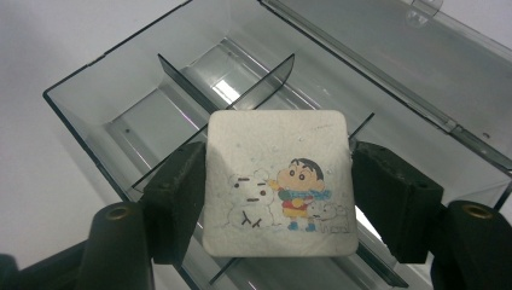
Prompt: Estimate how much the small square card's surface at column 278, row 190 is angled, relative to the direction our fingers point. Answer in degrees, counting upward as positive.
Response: 35

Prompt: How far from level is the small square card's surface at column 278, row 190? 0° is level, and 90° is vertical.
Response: 6 degrees

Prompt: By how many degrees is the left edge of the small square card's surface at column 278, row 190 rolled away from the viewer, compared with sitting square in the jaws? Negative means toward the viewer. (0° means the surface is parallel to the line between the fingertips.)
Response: 2

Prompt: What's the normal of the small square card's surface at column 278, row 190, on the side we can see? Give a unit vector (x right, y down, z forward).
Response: (-0.03, -0.29, -0.96)

